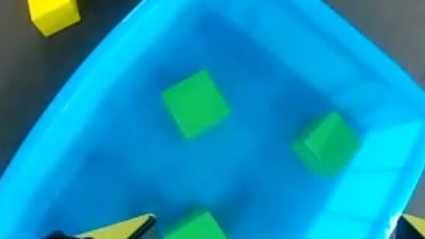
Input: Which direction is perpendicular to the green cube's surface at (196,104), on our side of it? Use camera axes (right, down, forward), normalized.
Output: (0.12, -0.11, -0.99)
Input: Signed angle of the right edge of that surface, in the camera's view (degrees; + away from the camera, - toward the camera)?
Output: 4
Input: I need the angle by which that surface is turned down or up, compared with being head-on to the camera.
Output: 9° up
